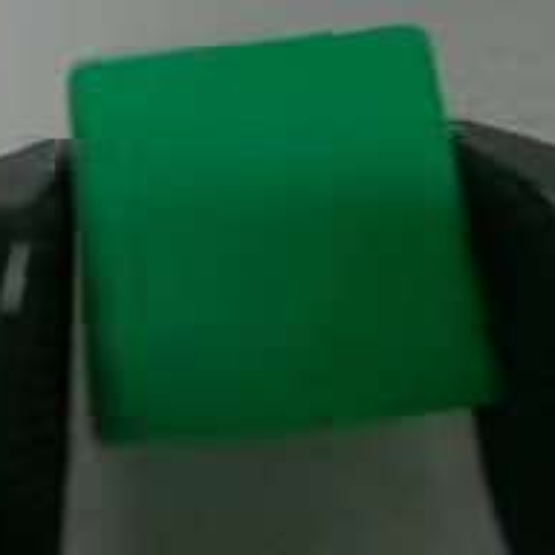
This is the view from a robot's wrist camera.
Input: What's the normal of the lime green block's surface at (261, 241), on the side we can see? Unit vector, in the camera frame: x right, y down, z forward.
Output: (0.07, -0.15, -0.99)
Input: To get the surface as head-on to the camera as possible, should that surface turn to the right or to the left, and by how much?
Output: Turn it 3 degrees to the left
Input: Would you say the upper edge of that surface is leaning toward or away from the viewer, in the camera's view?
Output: Away from the viewer
